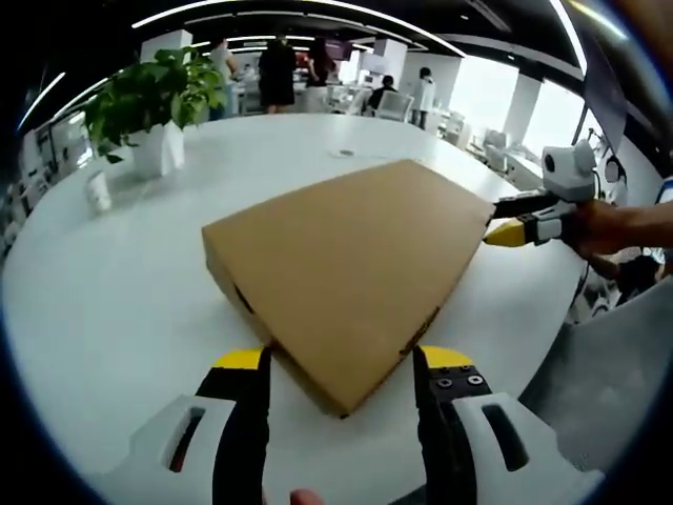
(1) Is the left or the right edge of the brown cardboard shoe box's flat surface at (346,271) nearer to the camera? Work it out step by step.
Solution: Normal (right, down, forward): x=0.15, y=-0.67, z=-0.73
Result: the left edge
